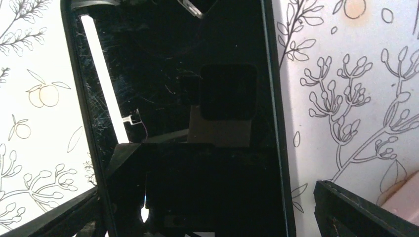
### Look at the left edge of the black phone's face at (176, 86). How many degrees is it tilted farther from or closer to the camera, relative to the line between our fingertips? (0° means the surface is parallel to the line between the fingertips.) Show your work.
Normal (right, down, forward): (-0.01, 0.11, -0.99)
Line between the fingertips: (1.00, -0.01, -0.04)
Result: 2° closer to the camera

